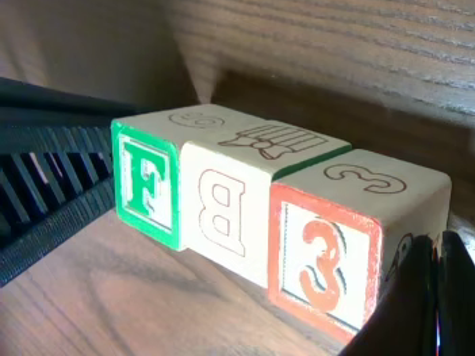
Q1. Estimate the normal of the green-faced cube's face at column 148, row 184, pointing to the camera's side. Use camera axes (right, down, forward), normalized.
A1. x=-0.77, y=0.25, z=-0.59

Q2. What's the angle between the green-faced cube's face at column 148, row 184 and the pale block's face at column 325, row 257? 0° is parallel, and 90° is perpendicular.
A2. 1 degree

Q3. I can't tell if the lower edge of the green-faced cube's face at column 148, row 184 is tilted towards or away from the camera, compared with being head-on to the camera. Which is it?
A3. away

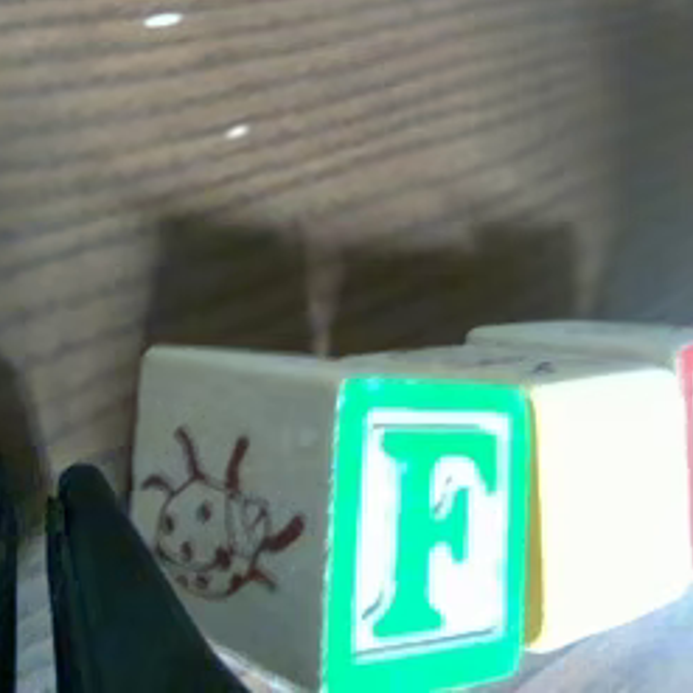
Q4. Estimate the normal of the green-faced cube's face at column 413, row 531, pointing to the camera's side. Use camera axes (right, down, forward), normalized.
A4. x=0.72, y=0.06, z=-0.69

